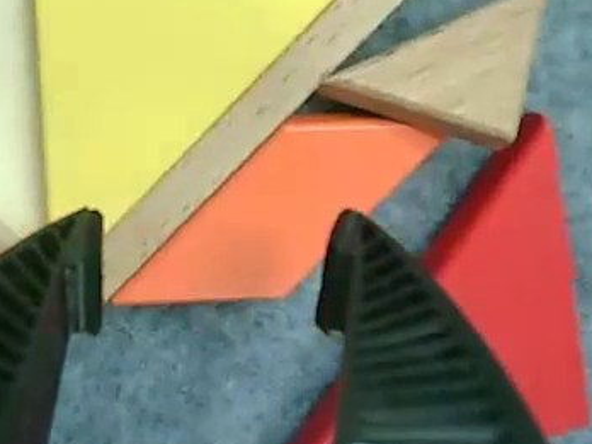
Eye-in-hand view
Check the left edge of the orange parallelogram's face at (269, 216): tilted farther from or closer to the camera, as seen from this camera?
closer
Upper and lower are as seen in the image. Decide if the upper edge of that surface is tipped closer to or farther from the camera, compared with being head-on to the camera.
closer
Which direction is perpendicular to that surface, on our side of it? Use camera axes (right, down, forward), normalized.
(0.27, 0.35, -0.90)
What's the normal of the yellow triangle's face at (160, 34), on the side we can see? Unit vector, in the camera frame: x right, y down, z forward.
(0.24, 0.35, -0.91)
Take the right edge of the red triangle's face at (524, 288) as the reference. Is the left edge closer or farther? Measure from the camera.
closer
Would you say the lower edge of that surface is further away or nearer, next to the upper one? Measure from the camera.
further away
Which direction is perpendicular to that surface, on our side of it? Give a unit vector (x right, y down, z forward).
(0.29, 0.34, -0.90)
